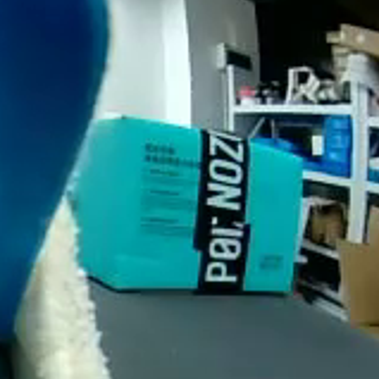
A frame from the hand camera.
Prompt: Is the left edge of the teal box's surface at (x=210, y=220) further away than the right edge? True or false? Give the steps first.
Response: Normal (right, down, forward): x=0.60, y=0.08, z=-0.80
Result: false

